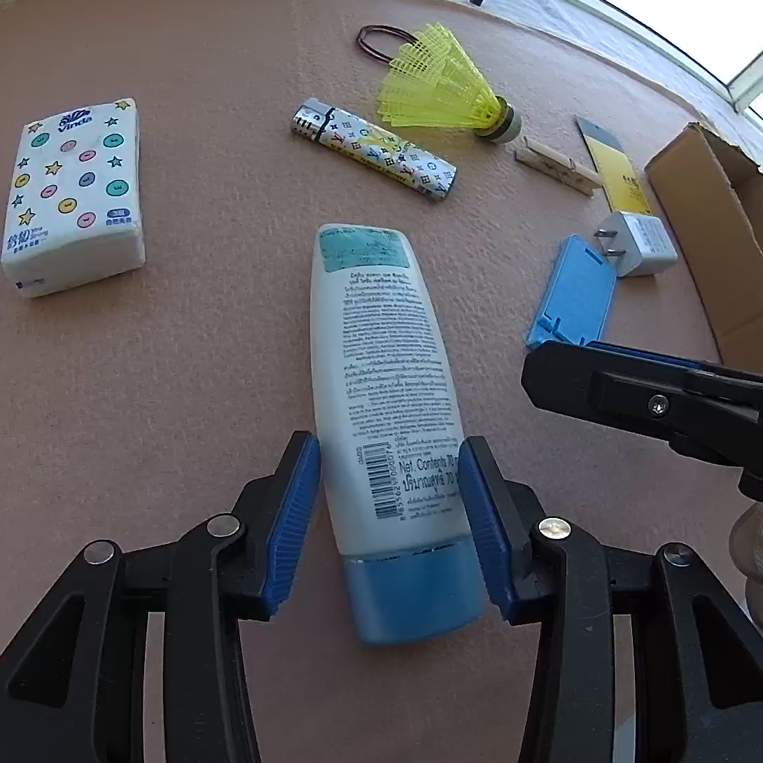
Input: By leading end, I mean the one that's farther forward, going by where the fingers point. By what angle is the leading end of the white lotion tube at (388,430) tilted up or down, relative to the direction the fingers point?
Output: Up by 51°
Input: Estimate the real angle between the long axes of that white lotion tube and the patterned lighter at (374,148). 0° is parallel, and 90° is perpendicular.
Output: 61°
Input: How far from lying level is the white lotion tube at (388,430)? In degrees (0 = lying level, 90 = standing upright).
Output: 4°
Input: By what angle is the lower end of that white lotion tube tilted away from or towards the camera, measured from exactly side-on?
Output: Towards by 13°
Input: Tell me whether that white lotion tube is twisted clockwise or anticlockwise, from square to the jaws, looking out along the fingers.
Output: Anticlockwise
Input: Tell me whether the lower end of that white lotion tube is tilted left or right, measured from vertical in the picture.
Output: Right
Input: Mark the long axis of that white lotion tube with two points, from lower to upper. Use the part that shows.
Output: (419,640) and (359,218)
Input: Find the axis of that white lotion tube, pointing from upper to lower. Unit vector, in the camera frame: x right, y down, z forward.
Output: [0.13, 0.95, -0.29]
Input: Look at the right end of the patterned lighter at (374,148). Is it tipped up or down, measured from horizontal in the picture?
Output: Down
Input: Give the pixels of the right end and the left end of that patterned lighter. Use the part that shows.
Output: (451,189) and (296,111)
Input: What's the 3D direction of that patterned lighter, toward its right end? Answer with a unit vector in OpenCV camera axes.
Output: [0.88, 0.44, 0.15]
